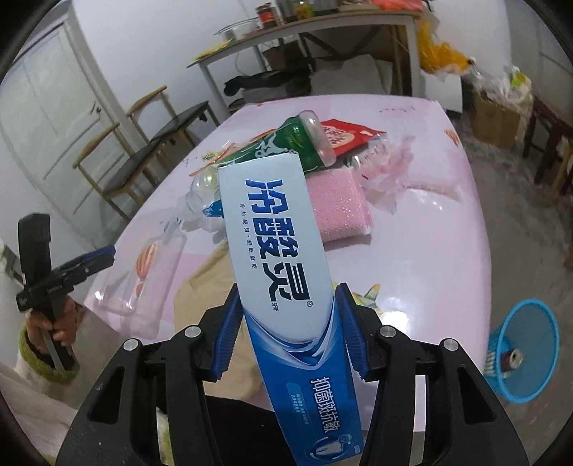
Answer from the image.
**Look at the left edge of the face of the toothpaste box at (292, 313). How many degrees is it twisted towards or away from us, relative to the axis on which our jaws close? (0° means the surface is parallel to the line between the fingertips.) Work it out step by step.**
Normal (right, down, forward): x=0.02, y=-0.32, z=-0.95
Line between the fingertips: x=1.00, y=0.00, z=-0.02
Result: towards by 3 deg

